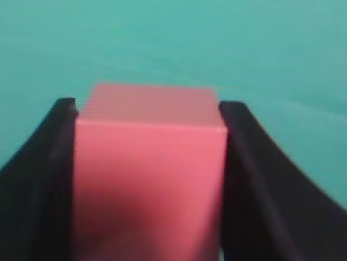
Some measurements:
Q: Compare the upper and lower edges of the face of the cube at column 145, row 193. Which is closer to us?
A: The upper edge.
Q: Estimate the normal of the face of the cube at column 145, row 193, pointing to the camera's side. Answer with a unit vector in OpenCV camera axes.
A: x=0.04, y=0.32, z=-0.95
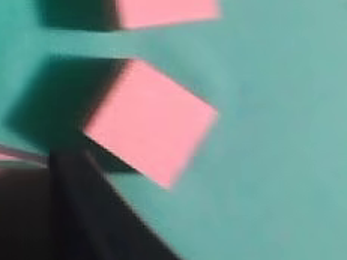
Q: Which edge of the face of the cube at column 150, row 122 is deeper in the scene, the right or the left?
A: The right edge.
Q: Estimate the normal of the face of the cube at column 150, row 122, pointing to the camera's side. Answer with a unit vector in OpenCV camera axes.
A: x=0.21, y=0.05, z=-0.98
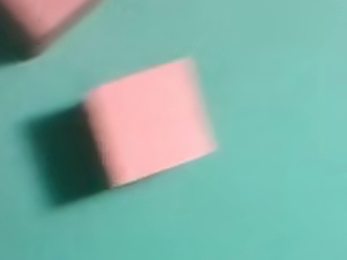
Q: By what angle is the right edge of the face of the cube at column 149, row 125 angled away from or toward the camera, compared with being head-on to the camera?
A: Away from the camera by 6°.
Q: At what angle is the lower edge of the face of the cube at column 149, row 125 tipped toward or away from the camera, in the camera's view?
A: Toward the camera by 1°.
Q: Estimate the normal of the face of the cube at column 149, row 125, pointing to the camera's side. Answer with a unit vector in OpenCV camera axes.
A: x=0.13, y=-0.02, z=-0.99
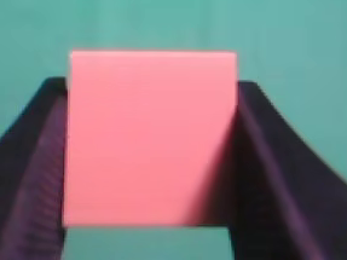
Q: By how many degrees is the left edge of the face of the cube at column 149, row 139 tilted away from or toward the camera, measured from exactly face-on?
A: Toward the camera by 2°.
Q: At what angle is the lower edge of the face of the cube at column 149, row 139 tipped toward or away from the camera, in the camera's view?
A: Away from the camera by 6°.
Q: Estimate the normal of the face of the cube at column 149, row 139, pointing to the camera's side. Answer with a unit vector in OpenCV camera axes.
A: x=0.07, y=0.09, z=-0.99
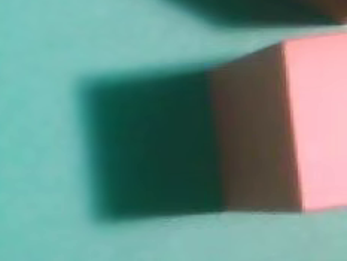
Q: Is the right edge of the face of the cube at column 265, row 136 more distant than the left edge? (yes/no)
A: No.
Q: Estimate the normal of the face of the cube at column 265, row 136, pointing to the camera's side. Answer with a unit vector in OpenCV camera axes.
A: x=-0.93, y=0.09, z=-0.36
